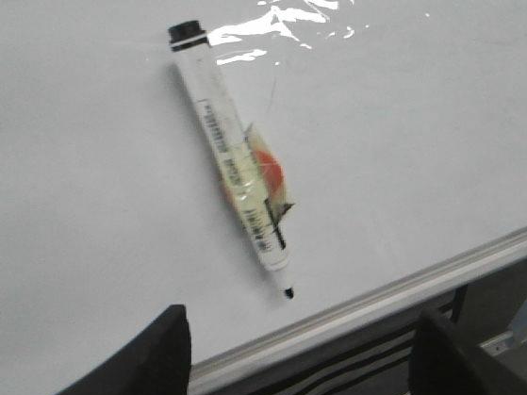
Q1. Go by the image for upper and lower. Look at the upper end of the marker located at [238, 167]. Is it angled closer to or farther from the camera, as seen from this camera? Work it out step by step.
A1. Ends: upper [181, 23]; lower [289, 298]
Axis, lower to upper (right, down, forward): [-0.32, -0.86, -0.39]
Result: Closer

